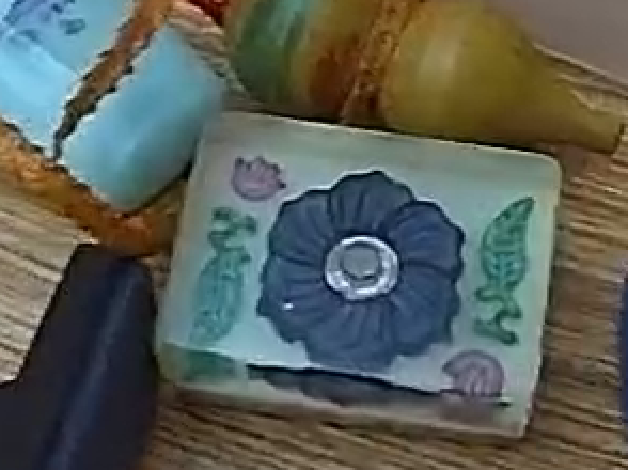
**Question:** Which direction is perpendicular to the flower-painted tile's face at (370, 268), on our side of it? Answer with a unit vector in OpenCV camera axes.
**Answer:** [-0.08, -0.29, -0.95]

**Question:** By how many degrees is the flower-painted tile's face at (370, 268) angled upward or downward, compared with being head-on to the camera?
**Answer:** Up by 15 degrees.

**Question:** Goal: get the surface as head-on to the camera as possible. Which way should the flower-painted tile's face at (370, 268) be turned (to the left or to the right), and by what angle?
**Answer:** Turn it right by 2 degrees.

